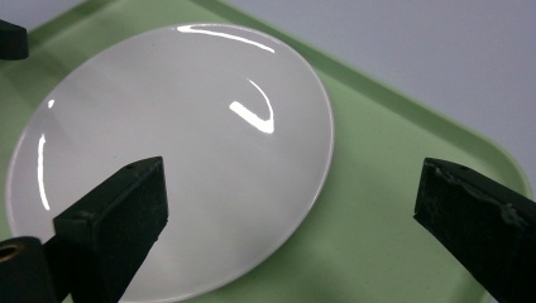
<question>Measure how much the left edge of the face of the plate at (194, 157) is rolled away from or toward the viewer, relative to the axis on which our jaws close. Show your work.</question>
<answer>Normal (right, down, forward): [-0.08, -0.50, -0.86]
Line between the fingertips: [1.00, 0.01, 0.01]
Result: 5 deg away</answer>
